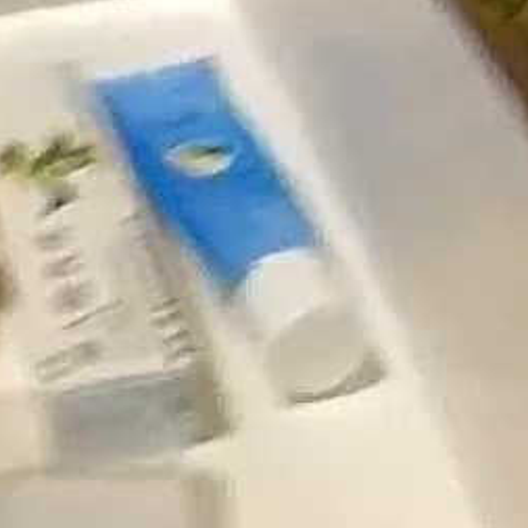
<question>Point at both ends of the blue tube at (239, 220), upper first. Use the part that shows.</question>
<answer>(128, 52) and (341, 393)</answer>
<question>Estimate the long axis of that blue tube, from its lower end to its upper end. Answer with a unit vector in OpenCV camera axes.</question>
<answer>(-0.32, -0.51, 0.80)</answer>
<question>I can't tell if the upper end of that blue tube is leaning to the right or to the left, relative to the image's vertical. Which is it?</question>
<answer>left</answer>
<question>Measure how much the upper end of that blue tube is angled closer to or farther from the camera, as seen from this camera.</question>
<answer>farther by 56°</answer>
